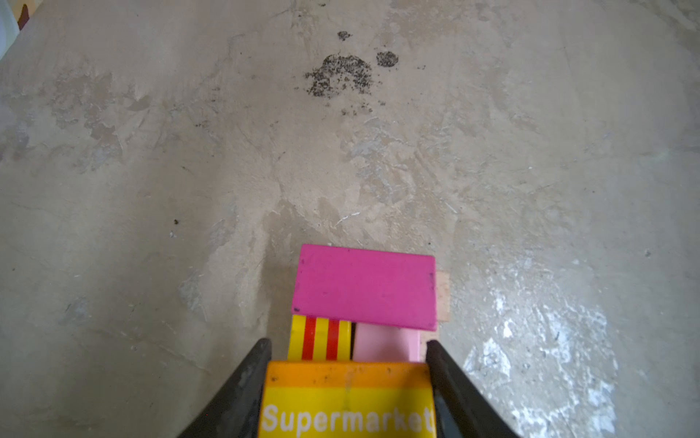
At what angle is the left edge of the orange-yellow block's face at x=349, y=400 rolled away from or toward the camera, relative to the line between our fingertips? Toward by 1 degree
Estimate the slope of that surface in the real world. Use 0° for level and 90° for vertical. 7 degrees
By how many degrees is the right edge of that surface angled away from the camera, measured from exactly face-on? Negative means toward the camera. 2
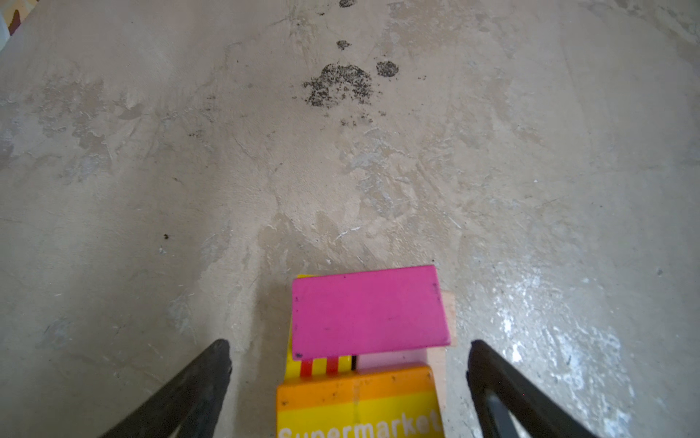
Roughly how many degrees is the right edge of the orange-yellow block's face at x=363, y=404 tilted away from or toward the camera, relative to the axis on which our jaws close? Toward by 3 degrees
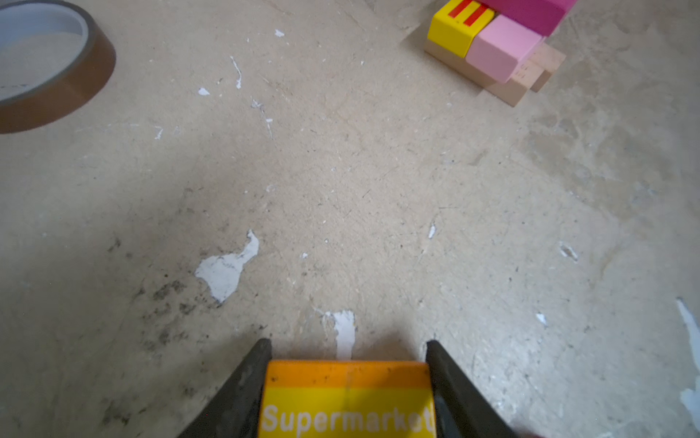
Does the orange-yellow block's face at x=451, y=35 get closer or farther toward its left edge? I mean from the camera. Farther
